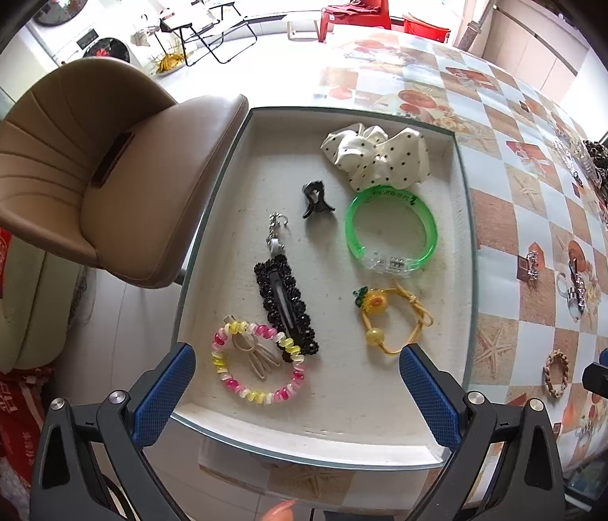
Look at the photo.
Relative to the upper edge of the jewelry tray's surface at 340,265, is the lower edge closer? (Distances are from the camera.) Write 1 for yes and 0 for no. 1
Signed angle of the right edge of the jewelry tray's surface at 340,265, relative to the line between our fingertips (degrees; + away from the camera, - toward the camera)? -8
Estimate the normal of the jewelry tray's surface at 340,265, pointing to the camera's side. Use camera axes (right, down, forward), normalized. [-0.09, -0.29, -0.95]
